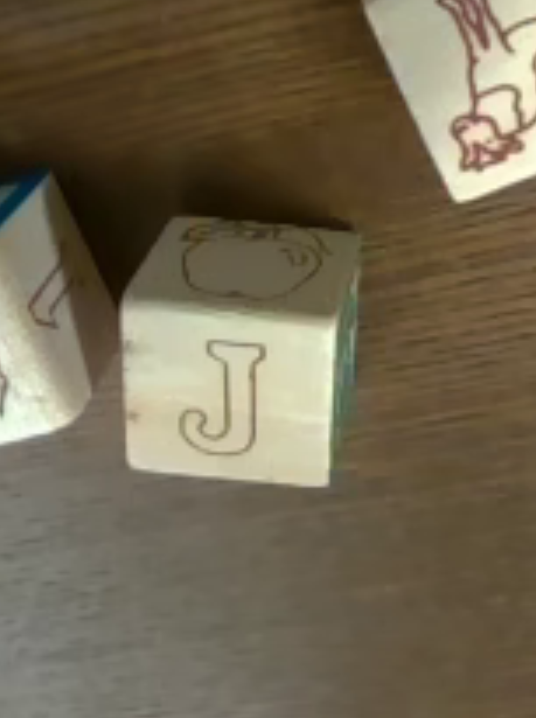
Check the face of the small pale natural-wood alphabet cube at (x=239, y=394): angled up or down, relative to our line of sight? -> down
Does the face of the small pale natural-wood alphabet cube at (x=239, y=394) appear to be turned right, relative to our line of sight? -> no
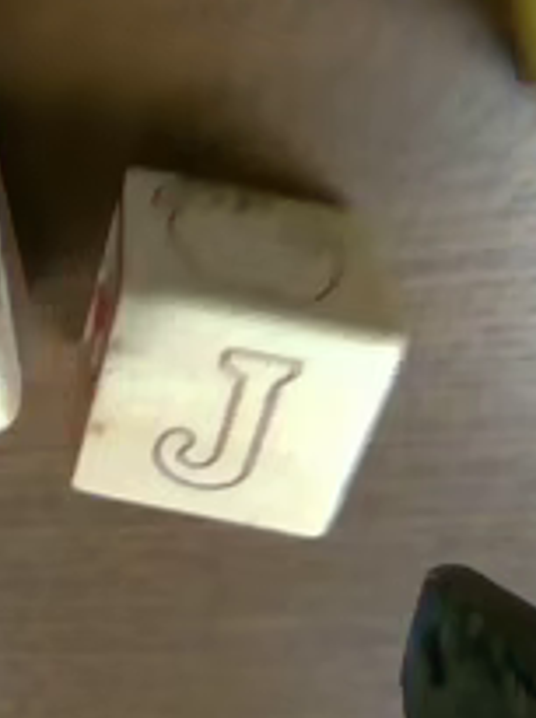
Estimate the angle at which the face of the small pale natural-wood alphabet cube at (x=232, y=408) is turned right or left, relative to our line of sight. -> right by 5 degrees
